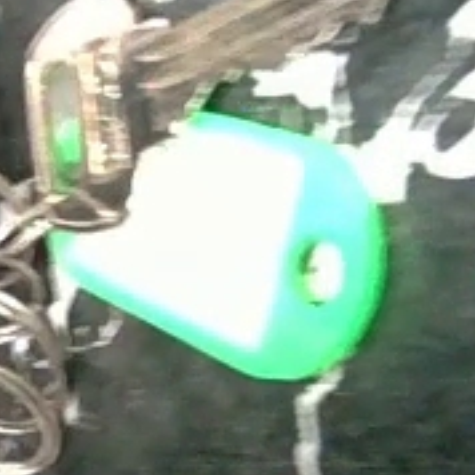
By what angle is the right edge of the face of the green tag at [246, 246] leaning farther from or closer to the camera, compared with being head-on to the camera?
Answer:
47° closer
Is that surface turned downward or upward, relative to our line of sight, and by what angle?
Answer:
12° down
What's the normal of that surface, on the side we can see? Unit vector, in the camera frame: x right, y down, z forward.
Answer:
x=-0.73, y=0.14, z=-0.67
